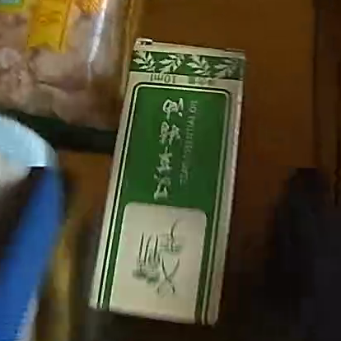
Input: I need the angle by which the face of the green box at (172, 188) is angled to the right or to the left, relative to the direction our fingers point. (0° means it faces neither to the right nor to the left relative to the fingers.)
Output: To the left by 5°
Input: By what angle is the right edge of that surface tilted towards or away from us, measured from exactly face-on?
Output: Towards us by 4°
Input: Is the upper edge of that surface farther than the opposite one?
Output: Yes
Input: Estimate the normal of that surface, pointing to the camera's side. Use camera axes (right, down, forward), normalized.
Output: [-0.06, -0.22, -0.97]
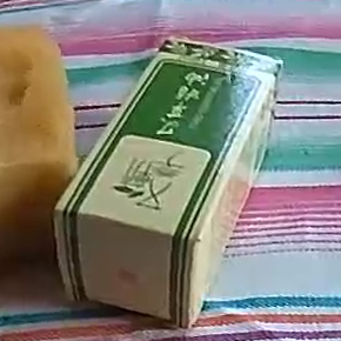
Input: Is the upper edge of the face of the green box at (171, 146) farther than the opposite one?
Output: Yes
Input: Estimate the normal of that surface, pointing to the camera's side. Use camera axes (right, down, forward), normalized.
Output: [0.01, -0.73, -0.68]
